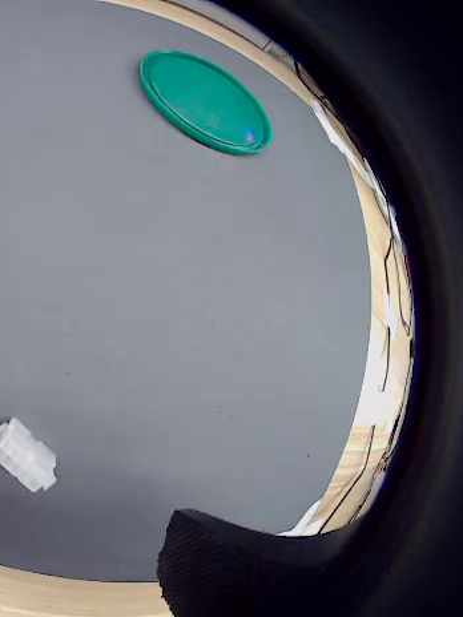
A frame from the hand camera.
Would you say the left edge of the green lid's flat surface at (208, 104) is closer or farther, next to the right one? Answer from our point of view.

Closer

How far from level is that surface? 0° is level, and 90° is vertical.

0°

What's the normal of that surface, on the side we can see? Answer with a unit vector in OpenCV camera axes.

x=0.46, y=-0.04, z=-0.89

